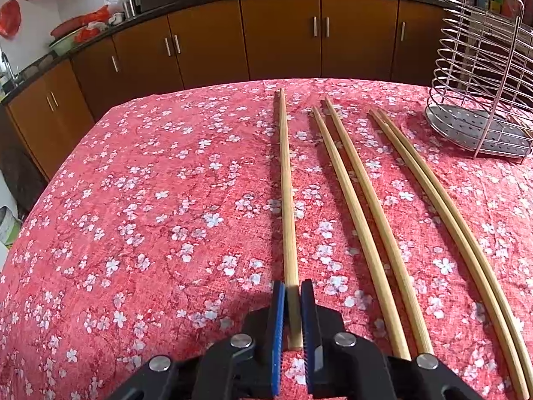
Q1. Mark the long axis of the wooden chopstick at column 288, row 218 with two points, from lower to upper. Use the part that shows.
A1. column 295, row 349 and column 281, row 88

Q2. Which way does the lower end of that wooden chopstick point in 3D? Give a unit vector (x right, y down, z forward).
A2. x=-0.01, y=0.72, z=-0.69

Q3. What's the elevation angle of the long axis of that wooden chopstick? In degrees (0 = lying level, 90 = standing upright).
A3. 1°

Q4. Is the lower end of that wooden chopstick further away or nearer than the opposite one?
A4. nearer

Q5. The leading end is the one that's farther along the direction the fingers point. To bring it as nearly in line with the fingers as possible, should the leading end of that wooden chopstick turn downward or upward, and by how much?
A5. turn it downward by 36°

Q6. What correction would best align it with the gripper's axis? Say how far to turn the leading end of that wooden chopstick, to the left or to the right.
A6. turn it to the right by 4°

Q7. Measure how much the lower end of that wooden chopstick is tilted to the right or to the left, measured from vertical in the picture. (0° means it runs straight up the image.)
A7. to the right by 3°

